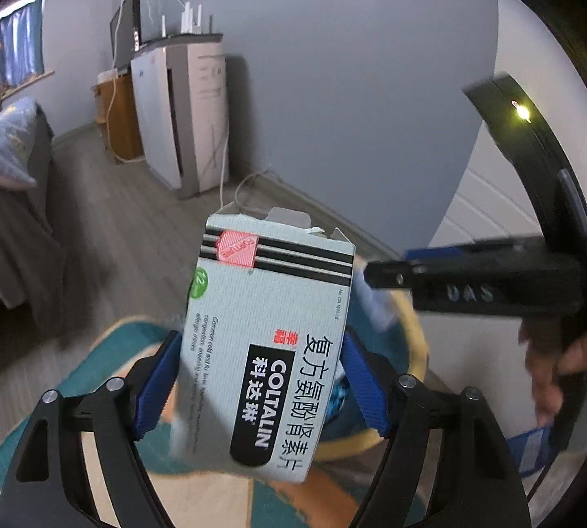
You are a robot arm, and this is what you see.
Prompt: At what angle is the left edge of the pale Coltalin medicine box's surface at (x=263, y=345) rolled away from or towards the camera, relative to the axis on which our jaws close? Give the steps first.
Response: Normal (right, down, forward): (0.13, -0.22, -0.97)
Line between the fingertips: (0.99, 0.01, 0.14)
Result: 0°

